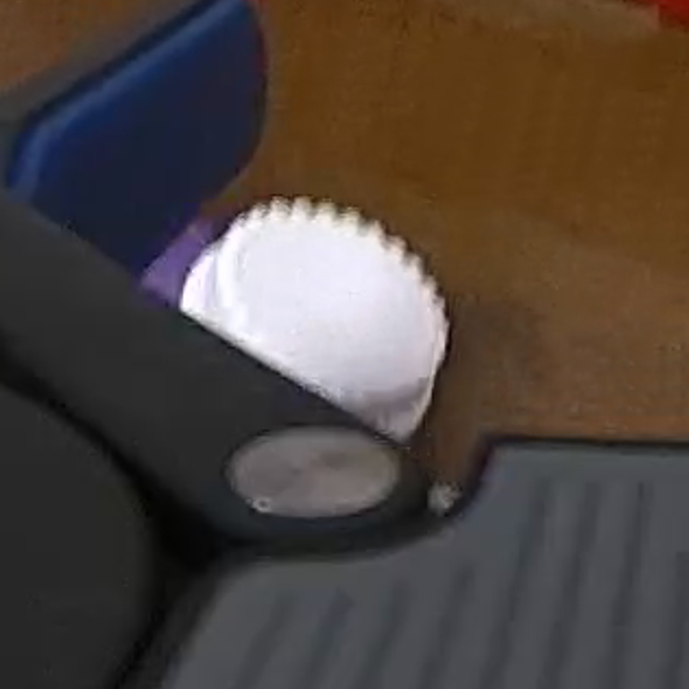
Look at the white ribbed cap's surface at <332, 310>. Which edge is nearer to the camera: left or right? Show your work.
Normal (right, down, forward): (0.17, -0.50, -0.85)
Result: left
